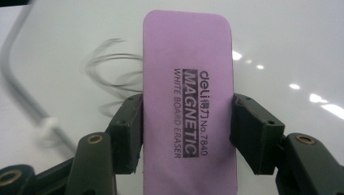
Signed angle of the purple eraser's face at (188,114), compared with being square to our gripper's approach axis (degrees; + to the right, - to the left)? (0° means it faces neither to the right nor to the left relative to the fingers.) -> 7
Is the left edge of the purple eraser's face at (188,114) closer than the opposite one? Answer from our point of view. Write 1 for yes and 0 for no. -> 1
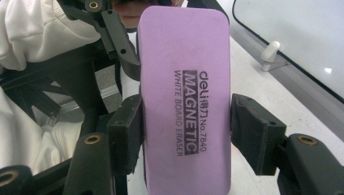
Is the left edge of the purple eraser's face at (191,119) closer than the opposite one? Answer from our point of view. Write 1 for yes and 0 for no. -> 1
